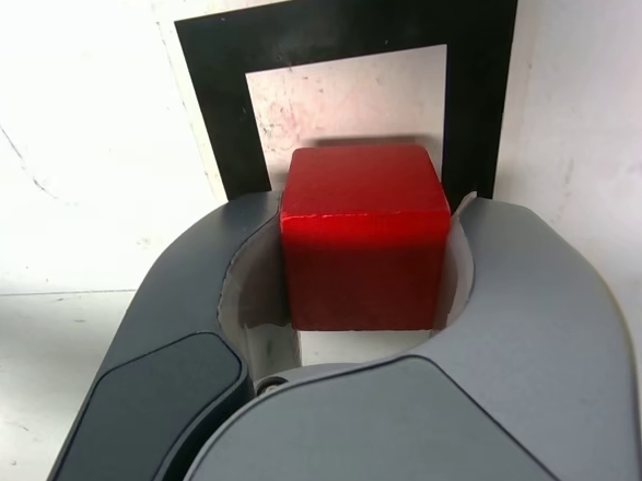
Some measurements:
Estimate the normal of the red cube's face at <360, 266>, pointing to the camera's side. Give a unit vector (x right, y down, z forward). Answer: x=-0.06, y=0.50, z=-0.86
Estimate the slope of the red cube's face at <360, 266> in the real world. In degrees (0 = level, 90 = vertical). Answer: 9°
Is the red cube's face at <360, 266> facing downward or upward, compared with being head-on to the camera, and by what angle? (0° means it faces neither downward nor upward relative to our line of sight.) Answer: downward by 33°
